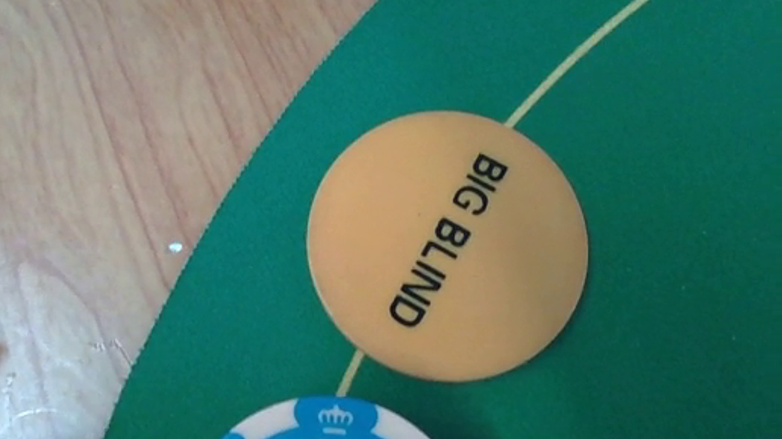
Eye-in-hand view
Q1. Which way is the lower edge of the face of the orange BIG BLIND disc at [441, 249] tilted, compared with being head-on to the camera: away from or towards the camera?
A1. Towards

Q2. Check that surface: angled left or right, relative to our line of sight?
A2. Right

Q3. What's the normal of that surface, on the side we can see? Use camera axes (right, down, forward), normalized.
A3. x=0.12, y=-0.31, z=-0.94

